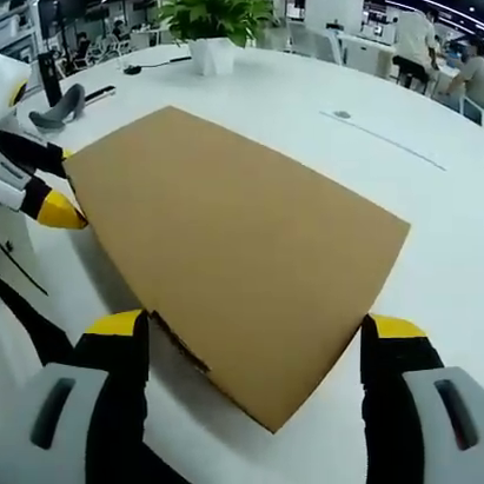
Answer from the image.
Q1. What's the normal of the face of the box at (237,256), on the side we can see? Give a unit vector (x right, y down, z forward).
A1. (-0.02, -0.59, -0.81)

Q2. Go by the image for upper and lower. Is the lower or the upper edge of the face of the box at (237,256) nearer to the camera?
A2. lower

